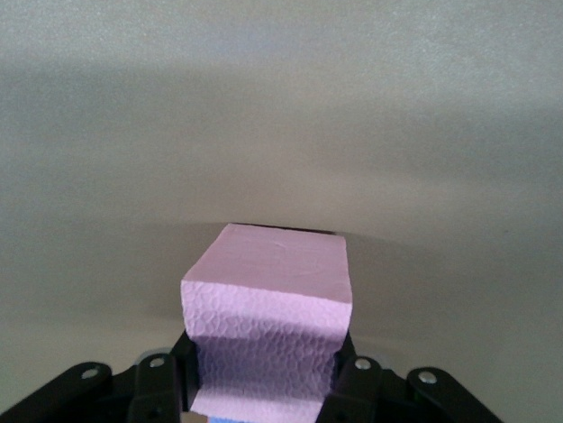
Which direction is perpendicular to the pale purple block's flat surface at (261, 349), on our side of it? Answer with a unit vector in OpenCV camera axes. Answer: x=-0.10, y=0.29, z=-0.95
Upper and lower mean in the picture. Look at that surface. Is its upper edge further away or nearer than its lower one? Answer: nearer
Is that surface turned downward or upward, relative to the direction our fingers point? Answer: down
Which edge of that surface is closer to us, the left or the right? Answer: right
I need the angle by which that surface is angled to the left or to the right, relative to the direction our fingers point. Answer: left by 4 degrees
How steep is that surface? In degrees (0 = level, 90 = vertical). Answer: 7 degrees
